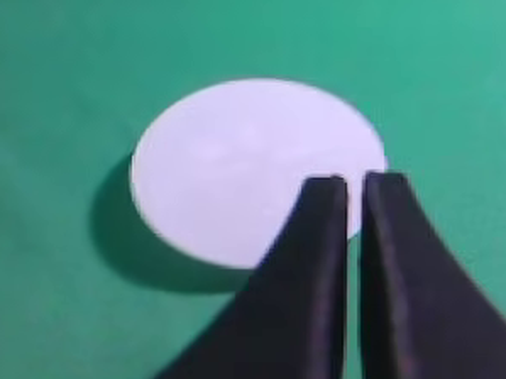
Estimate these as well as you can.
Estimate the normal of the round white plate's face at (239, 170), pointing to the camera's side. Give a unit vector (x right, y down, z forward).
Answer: (-0.03, -0.68, -0.74)
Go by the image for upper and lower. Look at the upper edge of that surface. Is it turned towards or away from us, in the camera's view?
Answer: away
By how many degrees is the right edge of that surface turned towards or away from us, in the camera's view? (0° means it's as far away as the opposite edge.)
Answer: 3 degrees towards
